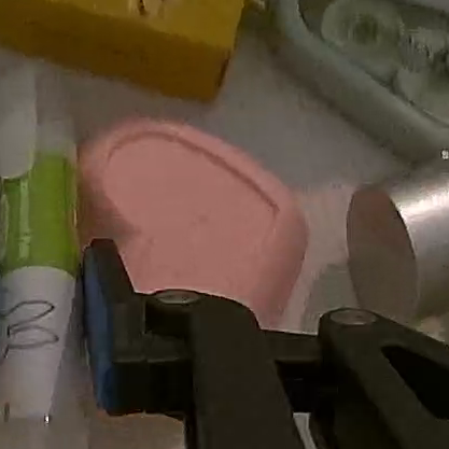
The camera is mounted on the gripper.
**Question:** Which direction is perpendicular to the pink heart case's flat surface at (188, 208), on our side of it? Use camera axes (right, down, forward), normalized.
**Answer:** [0.21, -0.38, -0.90]

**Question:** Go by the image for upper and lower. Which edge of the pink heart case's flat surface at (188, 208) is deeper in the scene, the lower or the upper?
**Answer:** upper

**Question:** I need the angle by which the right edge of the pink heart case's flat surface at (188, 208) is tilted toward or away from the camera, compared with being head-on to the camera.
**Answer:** away by 11°

